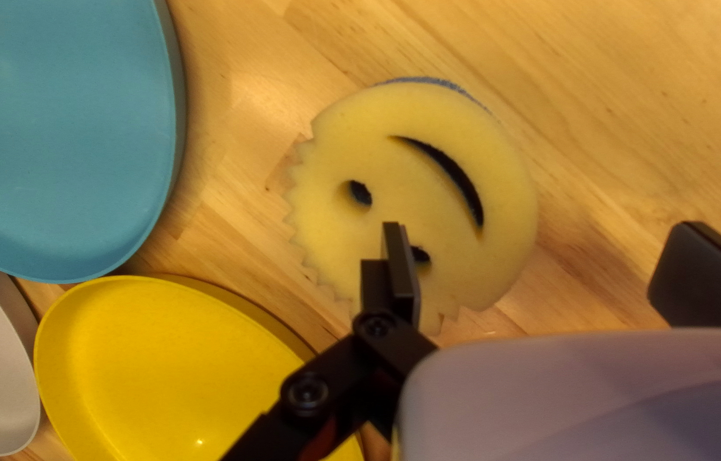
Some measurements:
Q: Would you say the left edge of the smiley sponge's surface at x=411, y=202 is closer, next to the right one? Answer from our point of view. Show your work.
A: Normal (right, down, forward): x=-0.32, y=0.39, z=-0.86
Result: No.
